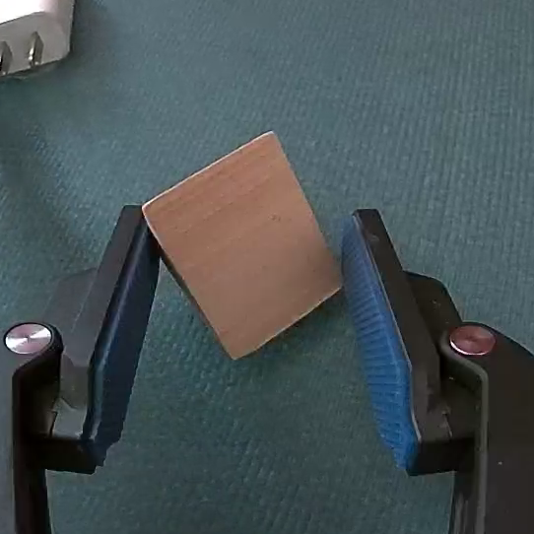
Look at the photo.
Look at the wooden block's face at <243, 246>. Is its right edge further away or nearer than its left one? further away
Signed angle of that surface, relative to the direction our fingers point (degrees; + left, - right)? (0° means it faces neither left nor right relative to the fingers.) -18
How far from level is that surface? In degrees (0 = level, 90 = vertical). 47°
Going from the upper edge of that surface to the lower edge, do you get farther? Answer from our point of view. yes
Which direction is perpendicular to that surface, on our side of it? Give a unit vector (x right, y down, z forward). x=0.33, y=0.20, z=-0.92
